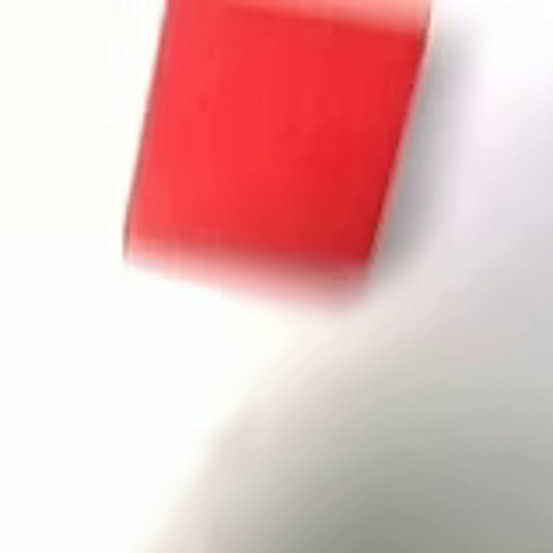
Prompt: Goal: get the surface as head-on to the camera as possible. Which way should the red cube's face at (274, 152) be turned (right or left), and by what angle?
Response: turn it left by 8°

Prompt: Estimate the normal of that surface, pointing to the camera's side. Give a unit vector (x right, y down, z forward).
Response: x=0.14, y=-0.04, z=-0.99

